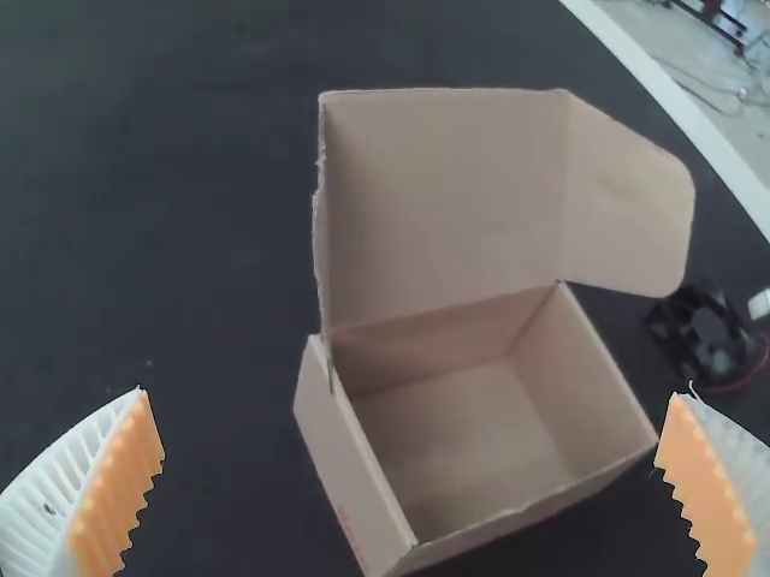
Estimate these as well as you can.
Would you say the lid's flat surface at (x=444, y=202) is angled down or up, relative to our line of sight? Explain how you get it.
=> Normal (right, down, forward): (0.42, 0.39, -0.82)
Result: down
